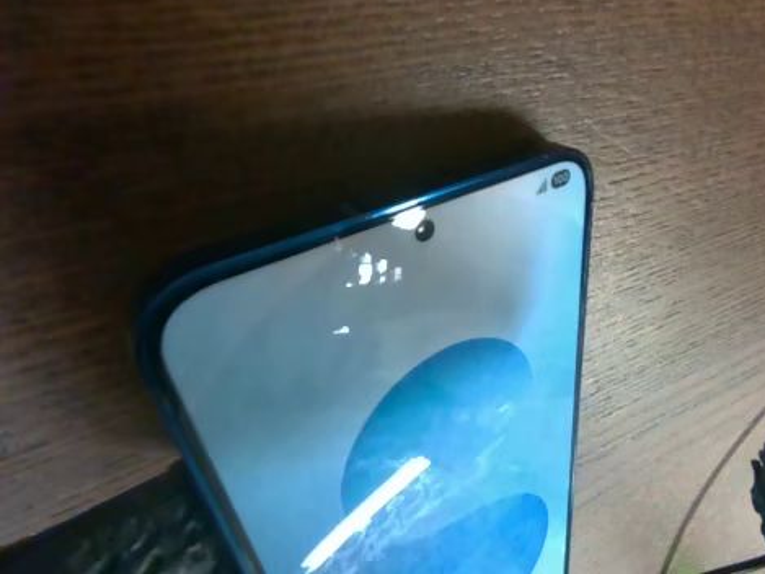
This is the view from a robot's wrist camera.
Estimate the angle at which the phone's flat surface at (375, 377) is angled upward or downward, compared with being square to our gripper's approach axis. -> 1° down
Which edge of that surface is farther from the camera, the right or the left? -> right
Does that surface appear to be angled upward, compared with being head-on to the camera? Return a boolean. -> false
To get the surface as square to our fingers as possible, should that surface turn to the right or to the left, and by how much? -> turn it 38° left
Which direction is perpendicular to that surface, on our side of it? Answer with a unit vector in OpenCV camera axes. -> x=0.41, y=0.38, z=-0.83
